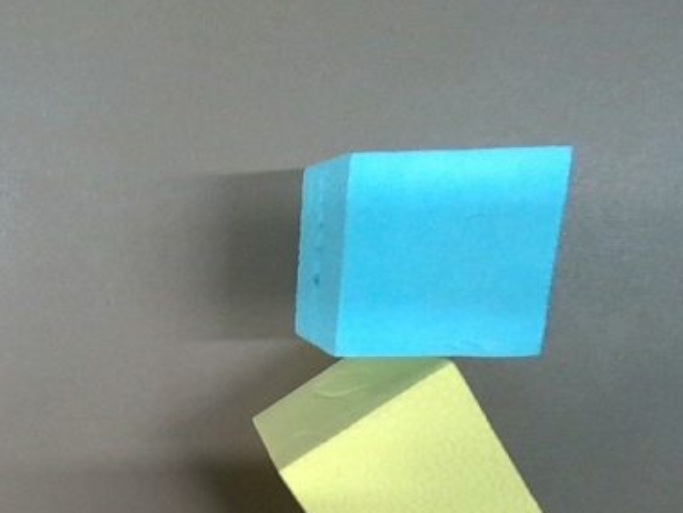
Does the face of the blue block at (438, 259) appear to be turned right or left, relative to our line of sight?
Right

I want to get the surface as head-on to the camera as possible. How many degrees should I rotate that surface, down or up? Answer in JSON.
{"turn": "up", "degrees": 5}

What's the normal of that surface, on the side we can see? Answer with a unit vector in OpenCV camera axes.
x=0.27, y=0.07, z=-0.96

